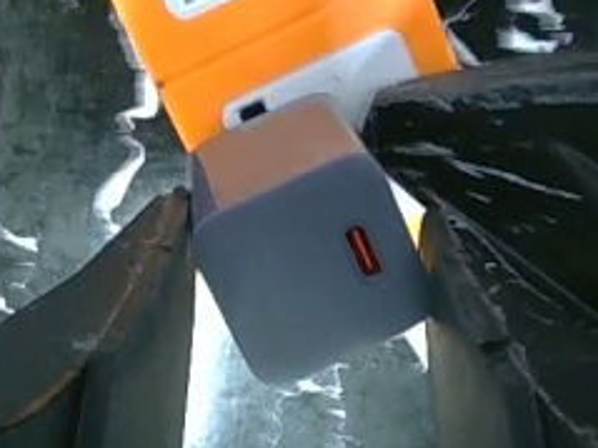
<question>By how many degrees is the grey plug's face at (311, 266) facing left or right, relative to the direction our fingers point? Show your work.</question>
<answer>Normal (right, down, forward): [0.12, 0.26, -0.96]
Fingers: [0.02, -0.84, 0.55]
Result: 11° right</answer>
